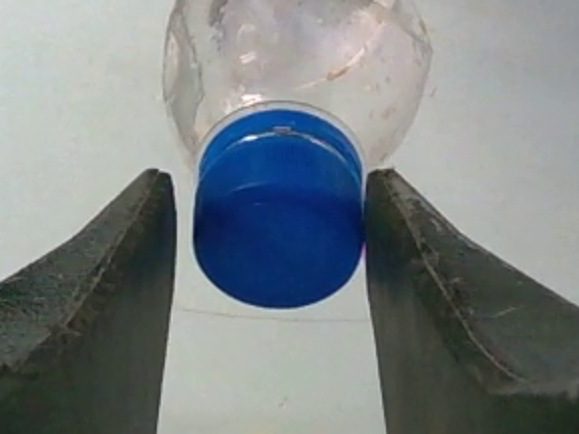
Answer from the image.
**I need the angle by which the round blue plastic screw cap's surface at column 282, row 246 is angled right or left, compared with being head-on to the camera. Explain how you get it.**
Normal (right, down, forward): [0.07, 0.51, -0.86]
Result: right by 4 degrees

